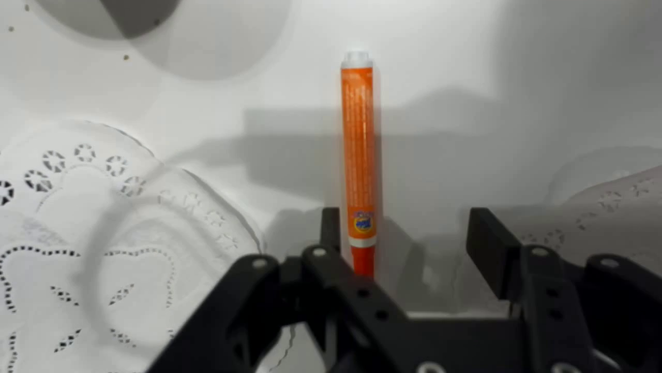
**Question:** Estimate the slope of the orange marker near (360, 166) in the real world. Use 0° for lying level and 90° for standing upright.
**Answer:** 2 degrees

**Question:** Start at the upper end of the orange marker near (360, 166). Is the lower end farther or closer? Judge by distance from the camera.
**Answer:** farther

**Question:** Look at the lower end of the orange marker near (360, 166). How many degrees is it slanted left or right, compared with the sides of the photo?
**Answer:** 2 degrees right

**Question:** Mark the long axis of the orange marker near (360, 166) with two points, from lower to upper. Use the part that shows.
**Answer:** (363, 277) and (356, 51)

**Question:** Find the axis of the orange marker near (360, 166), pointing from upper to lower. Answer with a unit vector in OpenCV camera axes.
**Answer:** x=0.05, y=0.95, z=0.29

